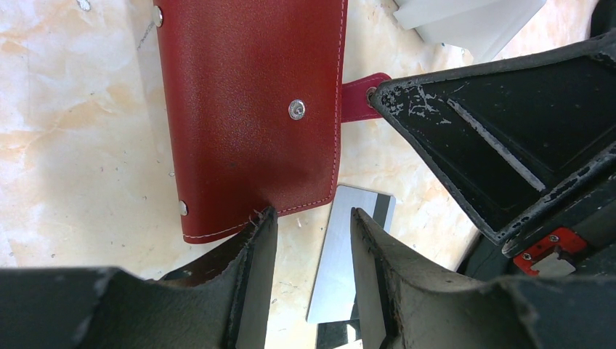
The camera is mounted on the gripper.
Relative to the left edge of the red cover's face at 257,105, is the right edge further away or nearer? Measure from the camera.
further away

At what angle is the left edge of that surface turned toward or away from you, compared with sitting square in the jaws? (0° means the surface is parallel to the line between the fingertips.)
33 deg toward

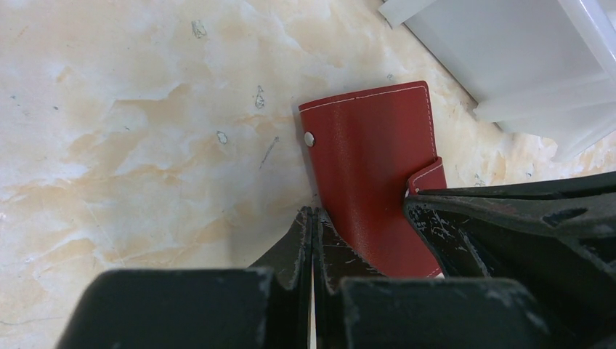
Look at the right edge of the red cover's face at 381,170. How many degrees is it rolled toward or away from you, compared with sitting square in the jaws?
25 deg away

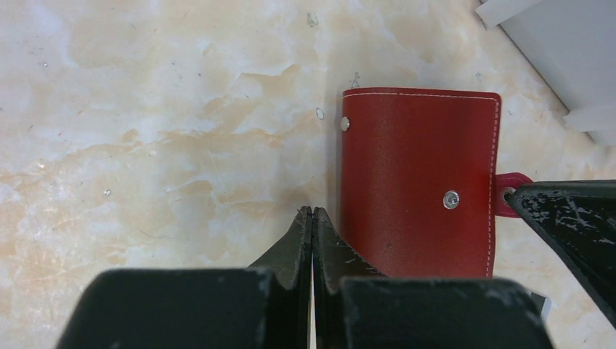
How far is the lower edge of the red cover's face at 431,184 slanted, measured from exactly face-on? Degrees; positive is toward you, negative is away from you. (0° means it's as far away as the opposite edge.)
-7

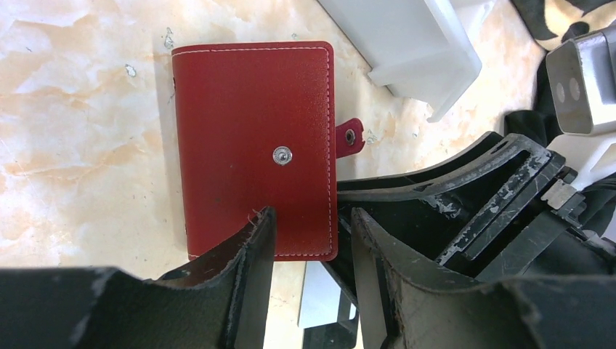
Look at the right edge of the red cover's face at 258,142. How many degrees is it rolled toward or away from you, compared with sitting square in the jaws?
0 deg

